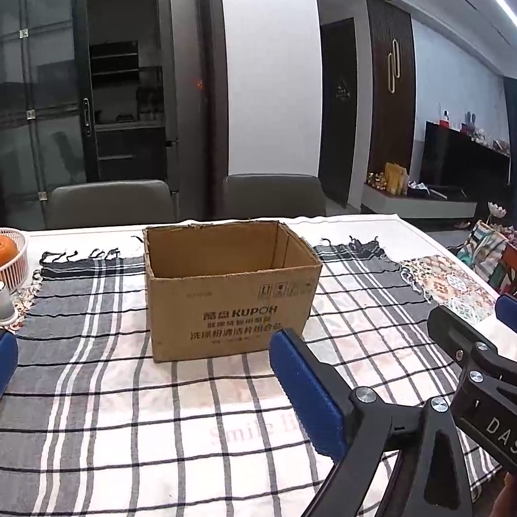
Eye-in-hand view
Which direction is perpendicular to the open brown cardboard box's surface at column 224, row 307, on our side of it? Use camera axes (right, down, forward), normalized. (0.33, 0.51, -0.79)
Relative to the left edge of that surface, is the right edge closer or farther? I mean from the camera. Farther
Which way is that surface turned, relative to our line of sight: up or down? Down
